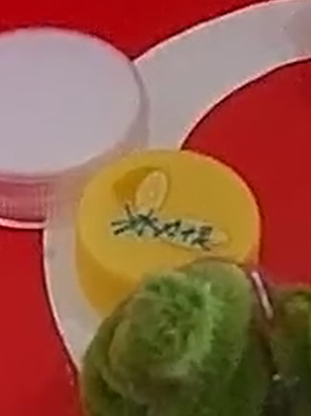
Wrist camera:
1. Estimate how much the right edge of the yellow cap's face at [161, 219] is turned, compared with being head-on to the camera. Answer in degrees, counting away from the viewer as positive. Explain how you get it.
Normal (right, down, forward): [-0.01, -0.62, -0.78]
Result: -1
